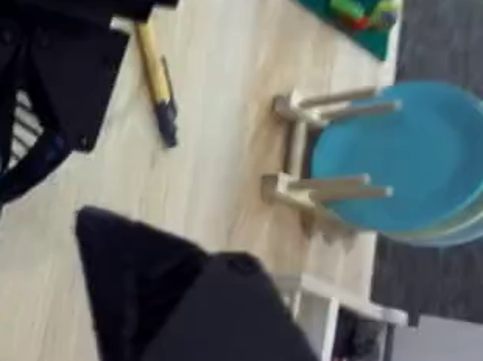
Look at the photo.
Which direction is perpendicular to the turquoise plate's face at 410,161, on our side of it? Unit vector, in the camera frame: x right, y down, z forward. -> x=-0.49, y=-0.36, z=-0.79
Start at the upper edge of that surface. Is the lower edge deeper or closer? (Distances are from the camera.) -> Closer
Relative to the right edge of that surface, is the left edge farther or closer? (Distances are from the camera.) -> Farther
